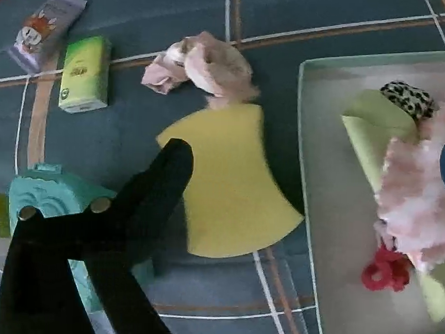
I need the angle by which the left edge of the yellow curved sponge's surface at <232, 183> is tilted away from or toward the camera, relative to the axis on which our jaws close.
2 degrees toward.
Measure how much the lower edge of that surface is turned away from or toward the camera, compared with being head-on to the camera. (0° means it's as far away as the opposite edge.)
8 degrees toward.
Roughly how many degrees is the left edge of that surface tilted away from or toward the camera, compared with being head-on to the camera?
12 degrees away.
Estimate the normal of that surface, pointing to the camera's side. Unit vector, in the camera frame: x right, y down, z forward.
x=-0.23, y=-0.19, z=-0.95
